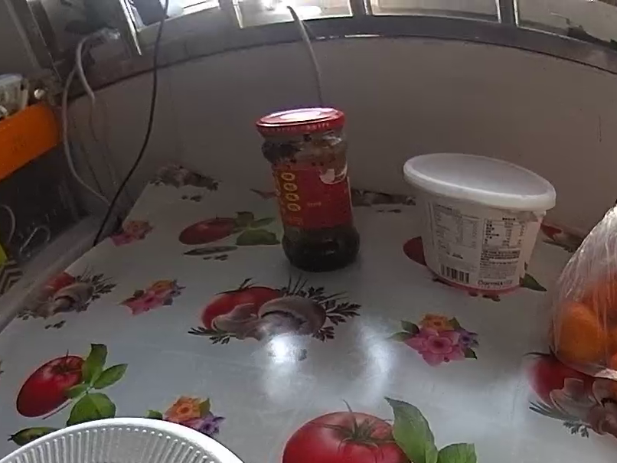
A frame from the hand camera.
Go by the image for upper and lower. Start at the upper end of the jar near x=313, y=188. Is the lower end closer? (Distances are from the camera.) nope
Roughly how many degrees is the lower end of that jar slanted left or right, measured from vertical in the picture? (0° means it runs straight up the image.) right by 8°
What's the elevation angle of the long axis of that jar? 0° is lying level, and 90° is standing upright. 89°
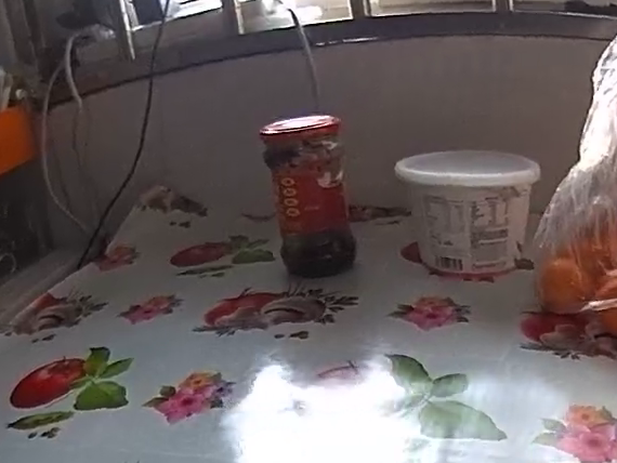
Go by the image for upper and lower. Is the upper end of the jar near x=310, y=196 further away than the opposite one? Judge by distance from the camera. nope
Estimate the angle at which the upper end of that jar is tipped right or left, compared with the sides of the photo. left by 9°
